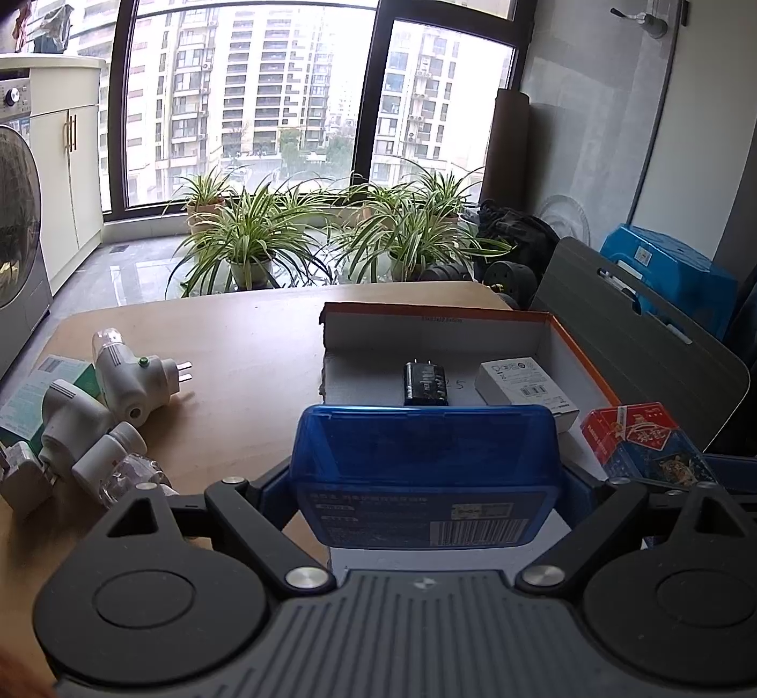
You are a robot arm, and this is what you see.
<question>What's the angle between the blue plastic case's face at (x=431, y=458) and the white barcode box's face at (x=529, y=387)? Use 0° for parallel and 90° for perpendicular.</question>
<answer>28 deg</answer>
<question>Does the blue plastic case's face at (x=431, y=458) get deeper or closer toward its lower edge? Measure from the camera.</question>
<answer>closer</answer>
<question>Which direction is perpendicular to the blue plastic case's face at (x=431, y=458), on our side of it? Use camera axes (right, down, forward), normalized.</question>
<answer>[-0.10, -0.47, -0.88]</answer>
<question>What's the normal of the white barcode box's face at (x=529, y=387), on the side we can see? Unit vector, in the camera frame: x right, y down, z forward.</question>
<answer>[0.11, -0.81, -0.58]</answer>
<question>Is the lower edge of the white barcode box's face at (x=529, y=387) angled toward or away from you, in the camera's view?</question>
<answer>toward me</answer>
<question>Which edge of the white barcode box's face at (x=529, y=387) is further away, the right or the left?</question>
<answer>the right edge</answer>
